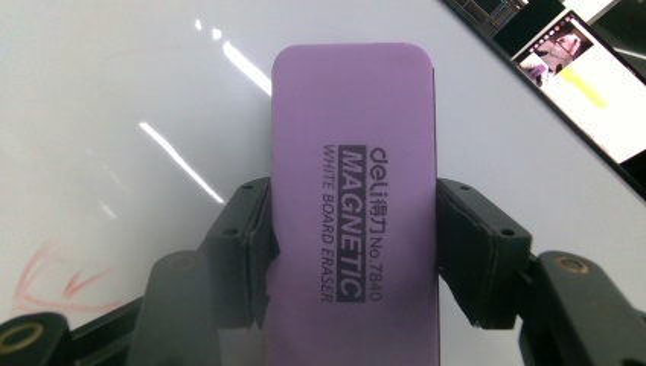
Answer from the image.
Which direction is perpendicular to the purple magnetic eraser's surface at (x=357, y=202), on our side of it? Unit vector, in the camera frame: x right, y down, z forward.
x=-0.06, y=-0.02, z=-1.00
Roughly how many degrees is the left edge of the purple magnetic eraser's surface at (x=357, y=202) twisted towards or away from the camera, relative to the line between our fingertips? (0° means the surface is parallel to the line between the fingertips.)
Away by 4 degrees
